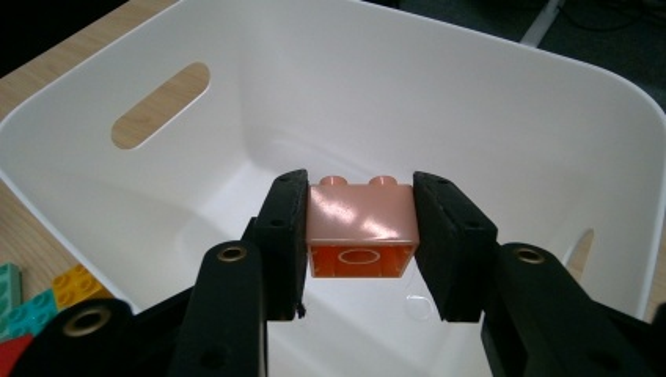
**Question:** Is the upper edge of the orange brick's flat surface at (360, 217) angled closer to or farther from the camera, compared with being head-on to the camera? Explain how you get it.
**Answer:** Normal (right, down, forward): x=-0.01, y=-0.50, z=-0.87
Result: farther

